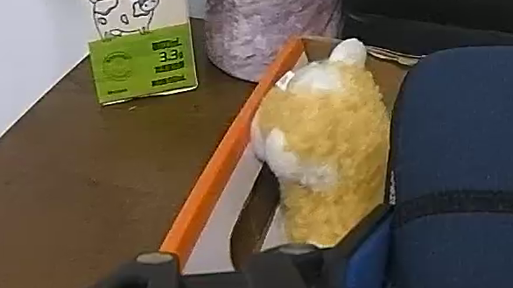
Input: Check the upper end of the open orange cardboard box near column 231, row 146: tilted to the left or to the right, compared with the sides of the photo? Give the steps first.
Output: Ends: upper column 298, row 32; lower column 171, row 261
Result: to the right
